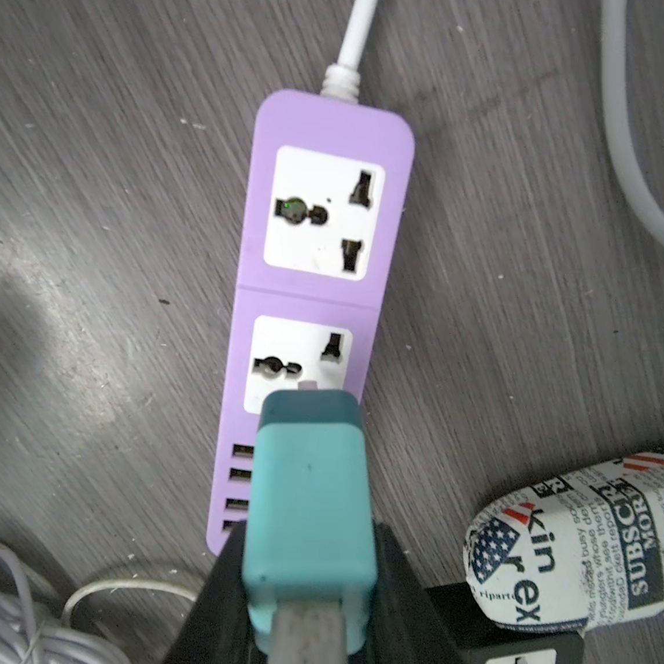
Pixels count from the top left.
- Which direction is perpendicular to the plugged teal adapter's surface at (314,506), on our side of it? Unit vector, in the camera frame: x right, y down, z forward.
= (0.12, -0.72, -0.69)
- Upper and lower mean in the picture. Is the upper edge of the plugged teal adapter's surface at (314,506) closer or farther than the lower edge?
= Farther.
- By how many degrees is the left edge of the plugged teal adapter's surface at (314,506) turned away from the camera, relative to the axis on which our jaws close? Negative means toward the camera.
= -6
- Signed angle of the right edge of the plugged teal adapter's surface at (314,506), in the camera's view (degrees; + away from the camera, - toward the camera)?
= 6
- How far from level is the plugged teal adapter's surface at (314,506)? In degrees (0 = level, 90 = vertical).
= 63°.
